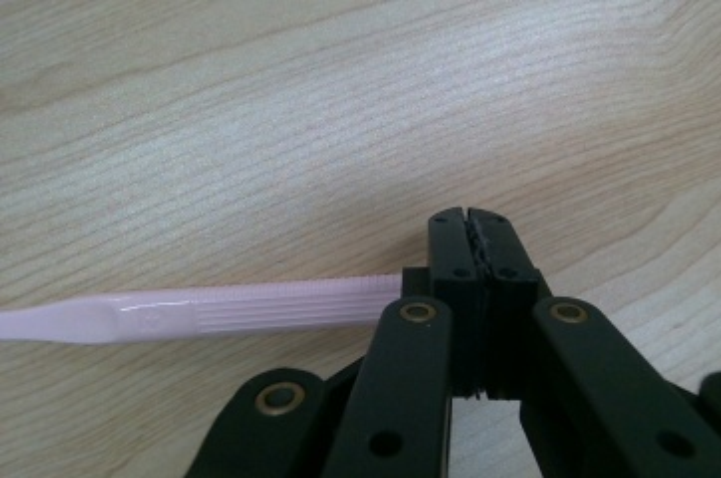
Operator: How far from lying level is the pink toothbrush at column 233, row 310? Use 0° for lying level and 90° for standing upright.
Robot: 0 degrees
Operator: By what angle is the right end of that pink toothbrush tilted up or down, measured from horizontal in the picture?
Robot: up by 4 degrees
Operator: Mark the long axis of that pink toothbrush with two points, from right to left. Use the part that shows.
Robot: column 400, row 297 and column 0, row 328
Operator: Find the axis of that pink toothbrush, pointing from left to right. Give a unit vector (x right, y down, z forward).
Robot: (1.00, -0.06, -0.02)
